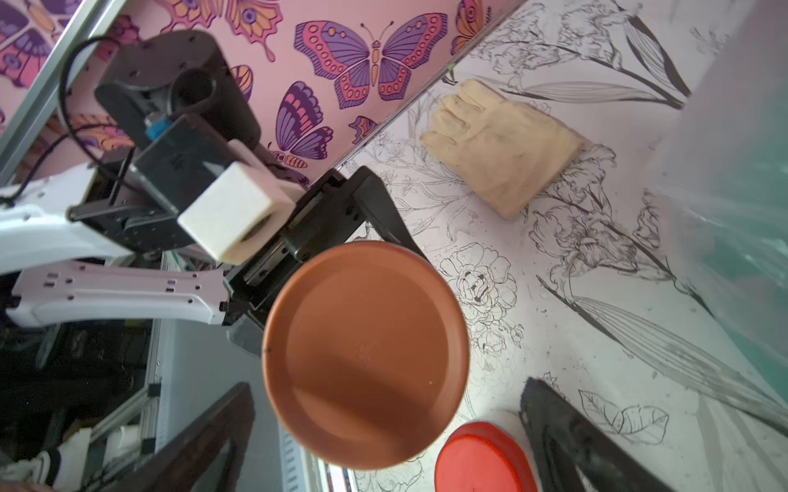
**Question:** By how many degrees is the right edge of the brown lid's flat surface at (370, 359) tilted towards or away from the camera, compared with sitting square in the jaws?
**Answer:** towards by 1°

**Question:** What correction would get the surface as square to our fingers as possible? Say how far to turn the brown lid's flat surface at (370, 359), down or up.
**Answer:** turn it down by 30°

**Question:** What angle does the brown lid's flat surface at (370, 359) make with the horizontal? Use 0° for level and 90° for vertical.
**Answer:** 35°

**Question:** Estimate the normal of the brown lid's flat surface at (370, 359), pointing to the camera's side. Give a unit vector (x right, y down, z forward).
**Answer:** x=0.00, y=-0.04, z=-1.00

